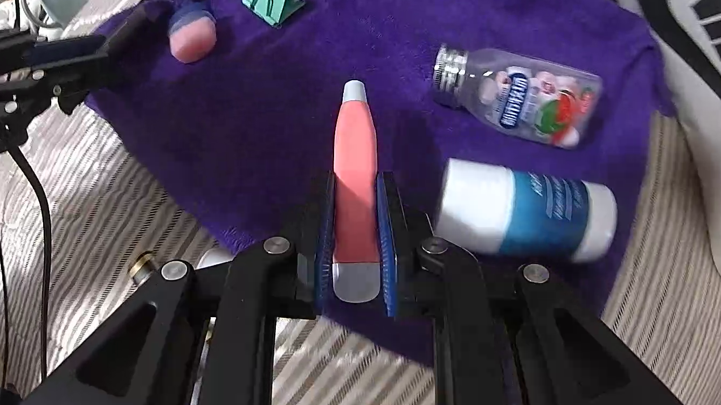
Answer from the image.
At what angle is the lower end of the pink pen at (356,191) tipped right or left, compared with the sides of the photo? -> 1° right
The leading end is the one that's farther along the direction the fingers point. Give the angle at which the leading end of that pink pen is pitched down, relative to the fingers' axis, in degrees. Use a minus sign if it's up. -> -45
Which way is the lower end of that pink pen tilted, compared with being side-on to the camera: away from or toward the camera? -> Toward
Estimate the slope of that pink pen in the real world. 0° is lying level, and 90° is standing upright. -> 1°
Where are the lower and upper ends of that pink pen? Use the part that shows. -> (358,302) and (353,80)
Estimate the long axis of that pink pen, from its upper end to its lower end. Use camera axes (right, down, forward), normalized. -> x=0.03, y=0.98, z=-0.20
